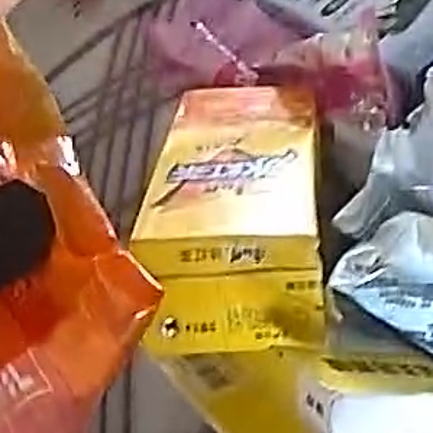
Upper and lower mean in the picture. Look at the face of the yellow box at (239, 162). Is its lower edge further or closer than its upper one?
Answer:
closer
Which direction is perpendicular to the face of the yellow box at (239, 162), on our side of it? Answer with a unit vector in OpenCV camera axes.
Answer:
x=-0.09, y=-0.91, z=-0.41
